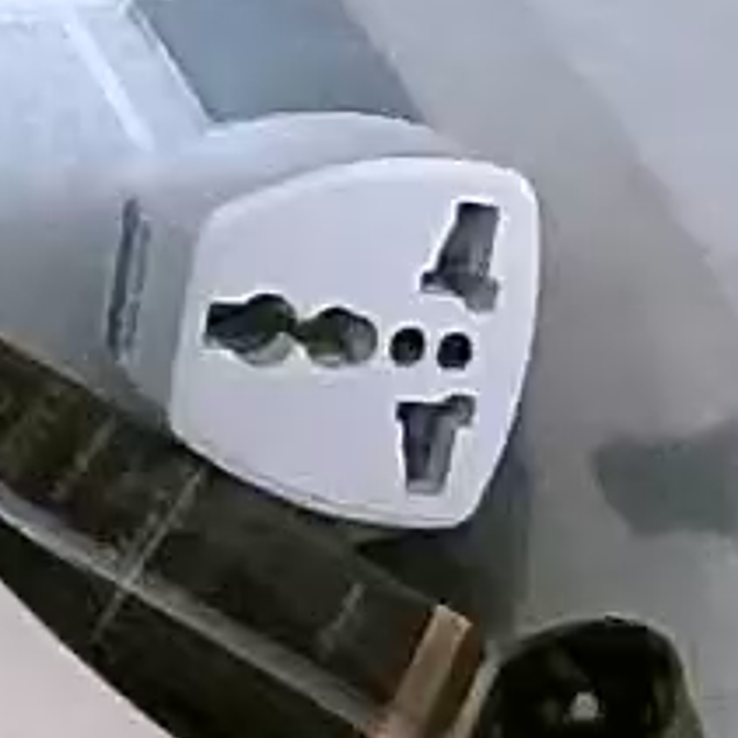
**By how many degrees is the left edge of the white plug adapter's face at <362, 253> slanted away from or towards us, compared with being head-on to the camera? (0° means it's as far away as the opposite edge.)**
16° towards.

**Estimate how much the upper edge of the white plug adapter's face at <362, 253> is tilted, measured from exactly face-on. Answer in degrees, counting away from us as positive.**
-9

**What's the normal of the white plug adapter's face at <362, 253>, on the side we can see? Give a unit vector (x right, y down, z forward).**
x=0.27, y=0.20, z=-0.94

